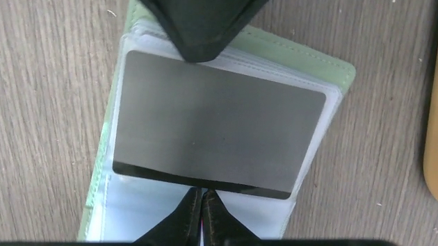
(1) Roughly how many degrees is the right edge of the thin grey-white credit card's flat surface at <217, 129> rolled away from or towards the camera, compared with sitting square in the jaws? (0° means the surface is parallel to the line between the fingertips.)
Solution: 6 degrees away.
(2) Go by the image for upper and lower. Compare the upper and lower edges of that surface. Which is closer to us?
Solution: Upper.
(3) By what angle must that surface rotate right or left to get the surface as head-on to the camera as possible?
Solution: Turn it 9 degrees left.
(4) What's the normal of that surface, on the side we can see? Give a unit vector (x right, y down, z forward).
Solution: x=0.15, y=0.22, z=-0.96
